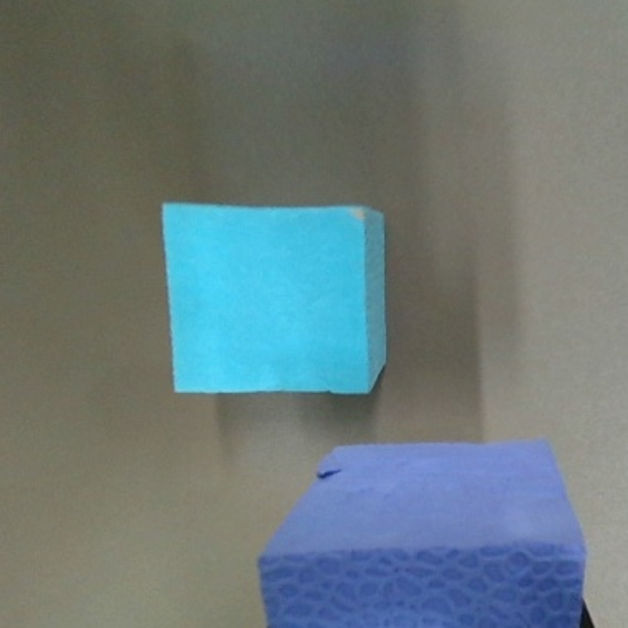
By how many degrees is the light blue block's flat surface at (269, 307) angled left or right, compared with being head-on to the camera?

17° left

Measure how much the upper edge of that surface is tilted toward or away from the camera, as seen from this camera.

3° toward

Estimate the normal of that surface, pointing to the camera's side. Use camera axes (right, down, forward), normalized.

[-0.24, 0.06, -0.97]

